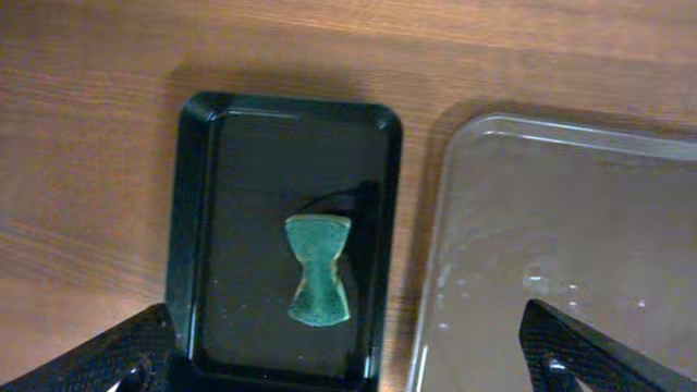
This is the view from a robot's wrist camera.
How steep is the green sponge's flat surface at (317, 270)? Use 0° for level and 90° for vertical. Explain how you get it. Normal (right, down, forward): (-0.02, 0.01, -1.00)
Up: (-0.06, 0.00, -1.00)
Result: 2°
